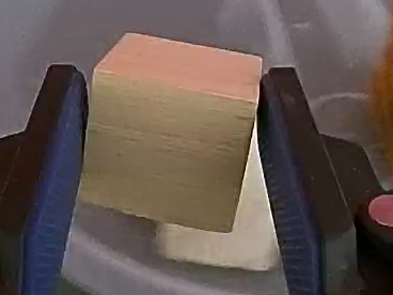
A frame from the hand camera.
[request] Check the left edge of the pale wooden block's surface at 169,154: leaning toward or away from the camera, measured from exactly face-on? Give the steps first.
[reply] Normal (right, down, forward): (-0.15, 0.48, -0.86)
Result: Away
